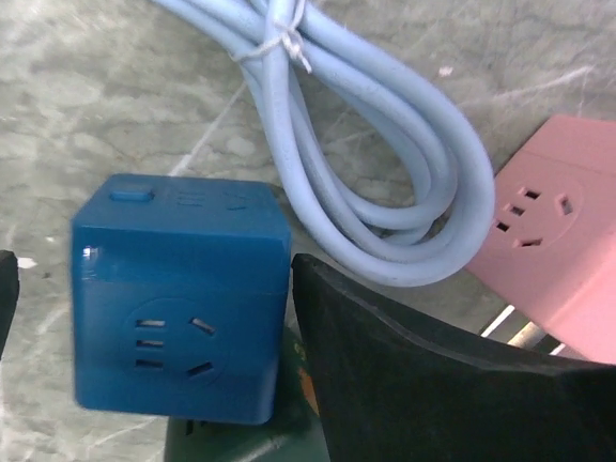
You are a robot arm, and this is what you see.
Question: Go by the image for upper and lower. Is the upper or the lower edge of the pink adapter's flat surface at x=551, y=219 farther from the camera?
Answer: The upper edge.

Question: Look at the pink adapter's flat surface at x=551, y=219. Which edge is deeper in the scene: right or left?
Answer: The left edge.

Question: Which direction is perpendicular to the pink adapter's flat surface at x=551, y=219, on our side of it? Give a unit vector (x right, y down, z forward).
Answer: x=-0.77, y=-0.53, z=-0.36

